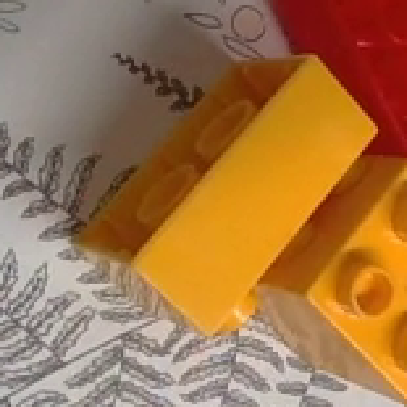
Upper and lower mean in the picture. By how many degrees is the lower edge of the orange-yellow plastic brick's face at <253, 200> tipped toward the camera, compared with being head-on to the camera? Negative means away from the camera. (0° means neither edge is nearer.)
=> -3
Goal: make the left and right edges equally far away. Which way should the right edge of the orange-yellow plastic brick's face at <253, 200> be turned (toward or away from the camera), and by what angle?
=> Turn it toward the camera by 24°.
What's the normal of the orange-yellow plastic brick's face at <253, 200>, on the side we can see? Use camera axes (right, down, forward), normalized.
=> x=0.37, y=0.05, z=-0.93
